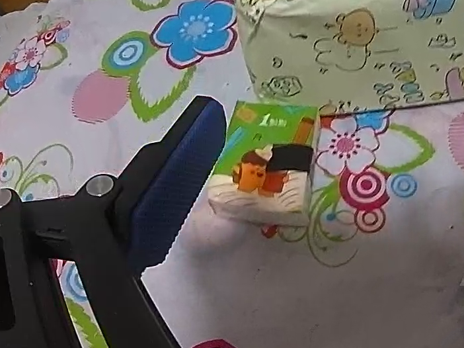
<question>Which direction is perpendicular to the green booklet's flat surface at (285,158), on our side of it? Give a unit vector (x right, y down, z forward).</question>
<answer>(-0.28, -0.47, -0.84)</answer>
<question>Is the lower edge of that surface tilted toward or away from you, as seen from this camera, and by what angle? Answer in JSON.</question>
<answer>{"direction": "toward", "degrees": 30}</answer>
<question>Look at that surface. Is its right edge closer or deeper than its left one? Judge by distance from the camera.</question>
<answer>closer</answer>
